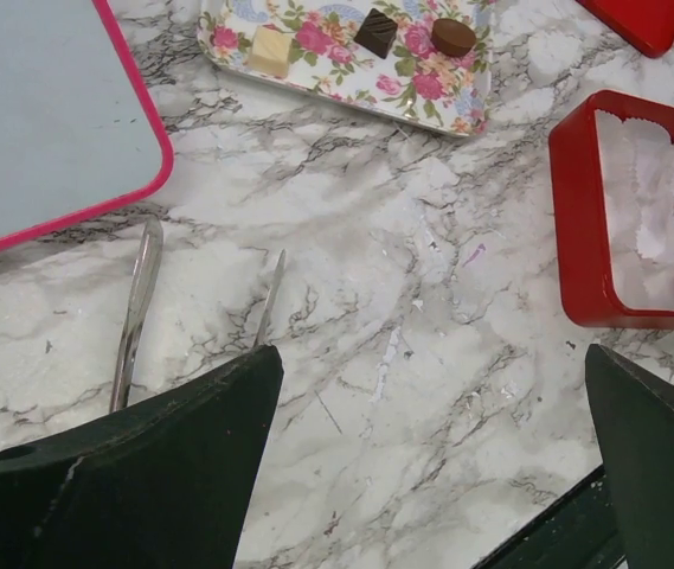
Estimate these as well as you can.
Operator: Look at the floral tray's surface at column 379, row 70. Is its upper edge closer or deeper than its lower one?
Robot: deeper
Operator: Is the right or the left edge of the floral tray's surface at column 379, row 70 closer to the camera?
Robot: the left edge
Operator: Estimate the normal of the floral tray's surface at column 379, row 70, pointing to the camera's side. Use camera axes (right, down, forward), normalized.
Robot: (0.19, -0.22, -0.96)
